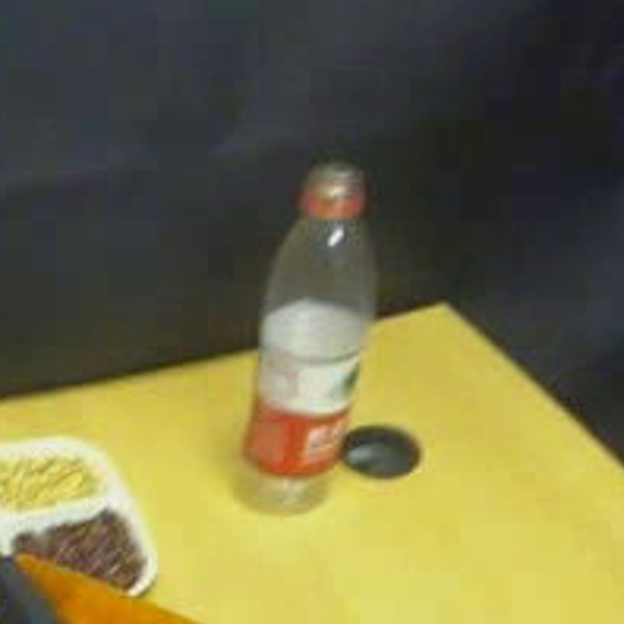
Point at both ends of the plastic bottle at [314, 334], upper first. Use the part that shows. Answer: [334, 164] and [279, 501]
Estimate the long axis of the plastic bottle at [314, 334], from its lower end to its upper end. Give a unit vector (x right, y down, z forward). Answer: [0.11, -0.94, -0.33]
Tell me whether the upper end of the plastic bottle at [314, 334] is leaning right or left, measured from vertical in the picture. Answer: Right
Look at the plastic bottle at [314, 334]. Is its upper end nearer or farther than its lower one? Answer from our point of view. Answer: Nearer
